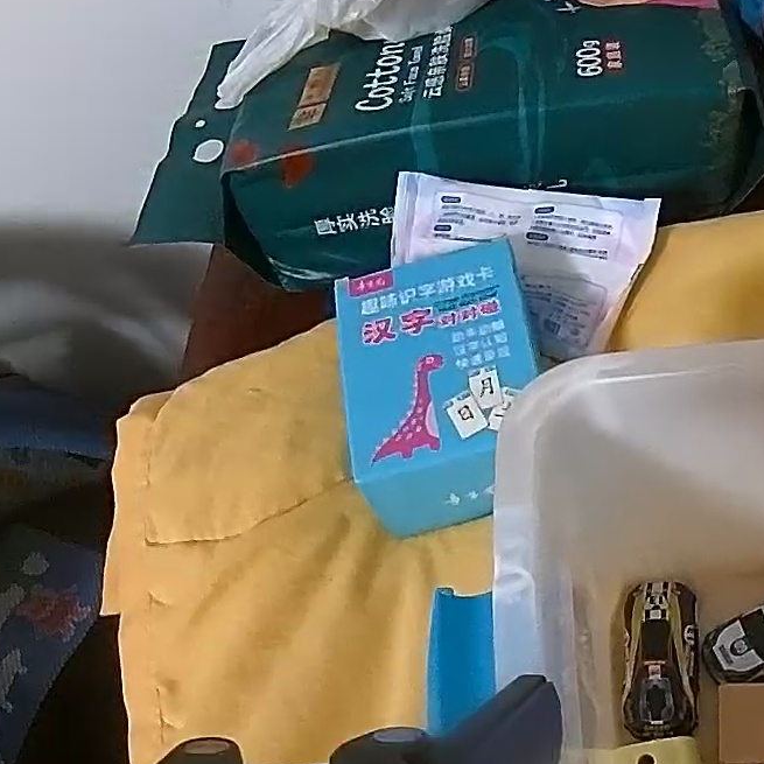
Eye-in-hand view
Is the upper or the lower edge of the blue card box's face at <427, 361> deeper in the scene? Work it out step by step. Normal (right, down, forward): [-0.29, -0.49, -0.82]
Result: upper
